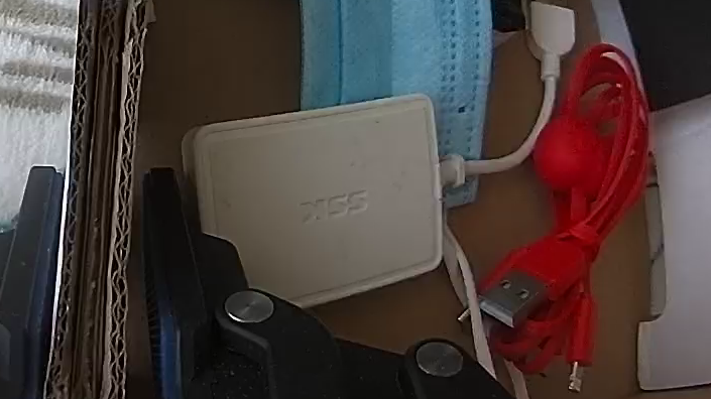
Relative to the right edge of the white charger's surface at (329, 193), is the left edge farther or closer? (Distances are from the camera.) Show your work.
Normal (right, down, forward): x=0.47, y=0.07, z=-0.88
Result: closer
